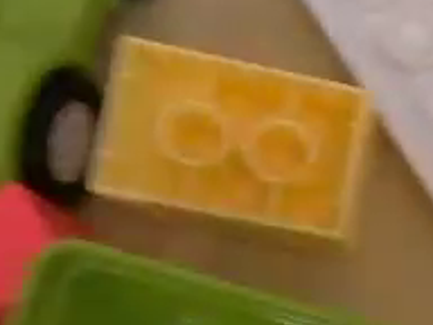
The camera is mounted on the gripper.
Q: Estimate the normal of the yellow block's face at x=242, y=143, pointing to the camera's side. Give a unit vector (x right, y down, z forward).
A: x=-0.22, y=-0.35, z=-0.91
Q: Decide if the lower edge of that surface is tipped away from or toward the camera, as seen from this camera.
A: toward
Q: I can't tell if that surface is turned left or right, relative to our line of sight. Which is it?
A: left
